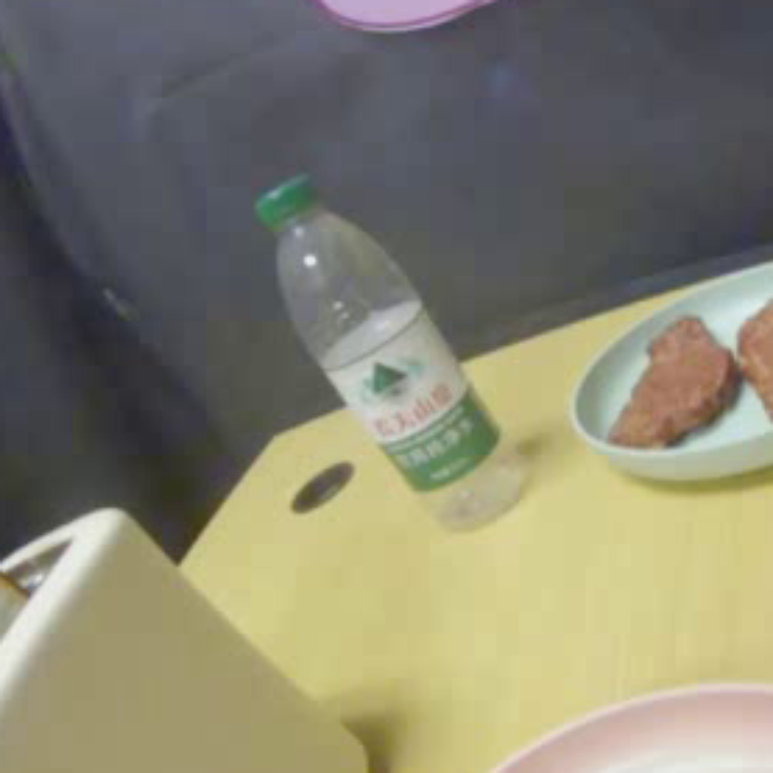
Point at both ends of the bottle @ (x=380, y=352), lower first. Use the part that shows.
(x=494, y=515) and (x=278, y=186)
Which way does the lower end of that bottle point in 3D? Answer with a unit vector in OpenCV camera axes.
[0.53, 0.84, 0.15]
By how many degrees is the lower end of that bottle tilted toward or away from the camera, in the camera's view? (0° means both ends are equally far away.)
7° away from the camera.
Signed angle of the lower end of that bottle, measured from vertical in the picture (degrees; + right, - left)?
33
